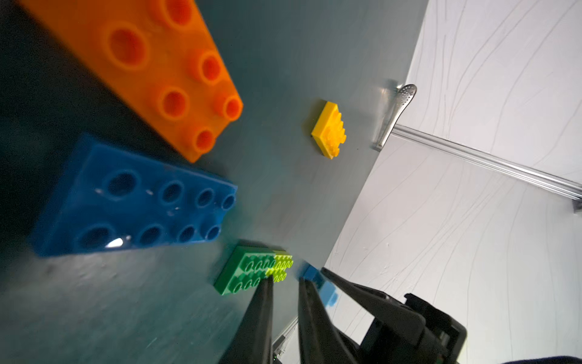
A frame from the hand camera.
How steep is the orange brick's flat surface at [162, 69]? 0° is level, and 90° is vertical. 3 degrees
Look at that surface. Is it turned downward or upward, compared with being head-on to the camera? Downward
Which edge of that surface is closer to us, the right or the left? The left edge
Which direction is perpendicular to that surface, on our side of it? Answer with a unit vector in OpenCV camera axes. [0.78, 0.45, -0.44]
